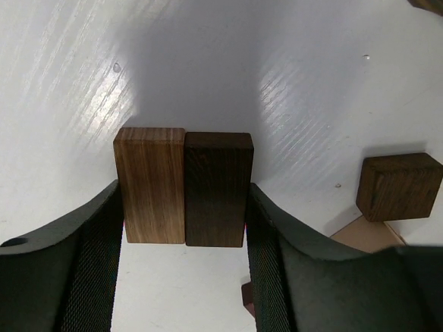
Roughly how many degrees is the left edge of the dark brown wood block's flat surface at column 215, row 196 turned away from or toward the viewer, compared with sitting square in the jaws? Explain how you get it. Normal (right, down, forward): [0.05, 0.52, -0.85]
Line between the fingertips: [1.00, 0.01, 0.07]
Result: 0 degrees
